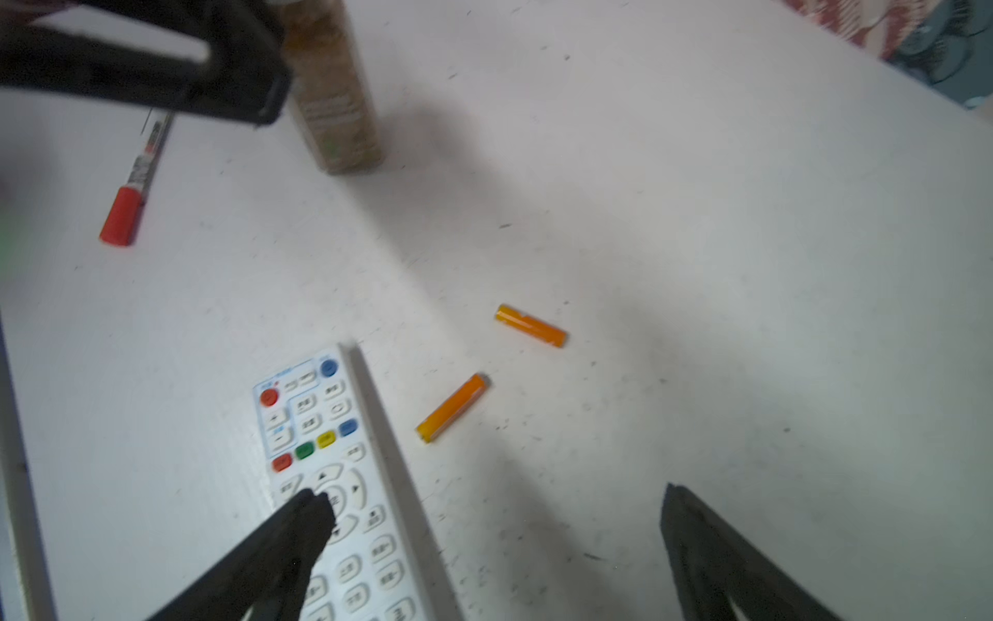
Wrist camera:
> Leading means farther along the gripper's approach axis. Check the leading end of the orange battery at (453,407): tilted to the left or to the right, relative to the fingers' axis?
Right
